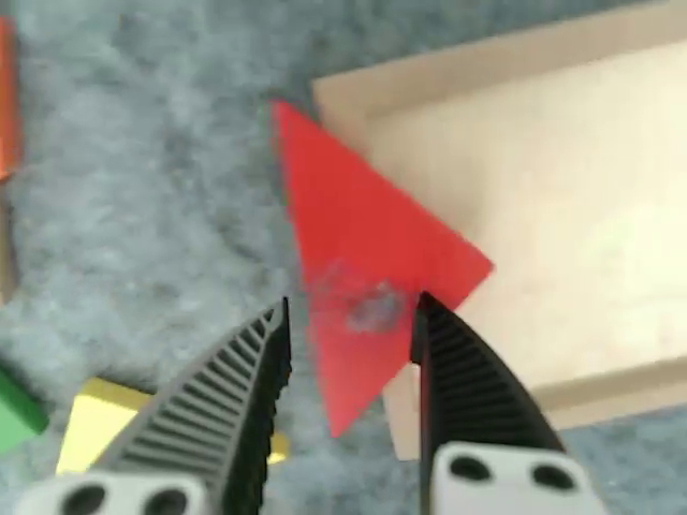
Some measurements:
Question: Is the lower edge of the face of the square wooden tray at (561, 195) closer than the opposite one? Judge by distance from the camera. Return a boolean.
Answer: False

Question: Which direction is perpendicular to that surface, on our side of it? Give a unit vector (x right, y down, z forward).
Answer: x=0.05, y=0.40, z=-0.92

